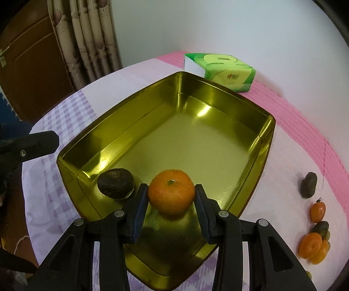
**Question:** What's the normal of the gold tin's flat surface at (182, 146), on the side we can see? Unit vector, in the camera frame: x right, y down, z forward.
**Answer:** (0.01, -0.56, -0.83)

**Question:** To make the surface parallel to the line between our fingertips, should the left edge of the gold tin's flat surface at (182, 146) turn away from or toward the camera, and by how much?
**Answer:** Turn it 1 deg toward the camera.

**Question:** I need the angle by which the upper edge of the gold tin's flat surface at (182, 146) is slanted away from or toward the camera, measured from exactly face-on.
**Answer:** 34 deg away.

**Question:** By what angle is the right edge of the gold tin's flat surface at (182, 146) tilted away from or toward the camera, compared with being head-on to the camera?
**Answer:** 4 deg away.

